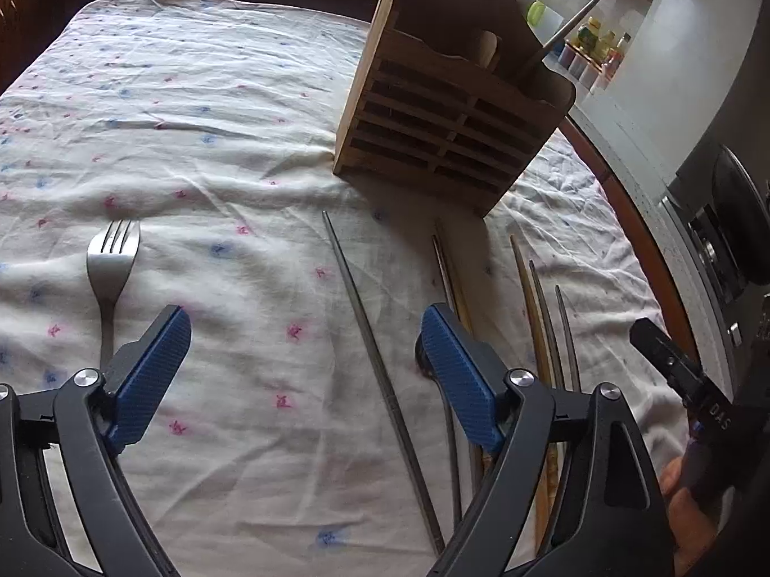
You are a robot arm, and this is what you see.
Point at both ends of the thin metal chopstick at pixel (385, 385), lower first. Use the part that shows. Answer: (440, 553) and (323, 211)
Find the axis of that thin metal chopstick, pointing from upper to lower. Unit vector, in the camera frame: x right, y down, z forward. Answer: x=0.36, y=0.88, z=-0.32
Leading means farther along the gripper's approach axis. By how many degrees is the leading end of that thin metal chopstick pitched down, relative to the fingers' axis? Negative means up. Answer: -38
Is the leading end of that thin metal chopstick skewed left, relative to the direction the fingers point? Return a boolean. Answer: true
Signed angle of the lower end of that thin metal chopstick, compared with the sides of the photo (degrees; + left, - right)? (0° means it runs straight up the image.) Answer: -19
